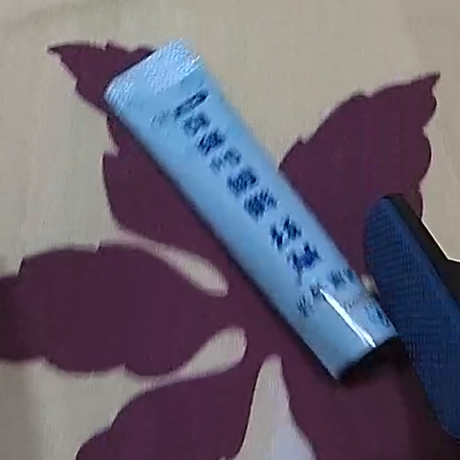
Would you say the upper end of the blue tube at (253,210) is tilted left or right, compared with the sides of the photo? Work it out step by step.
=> Ends: upper (139,60); lower (366,358)
Result: left
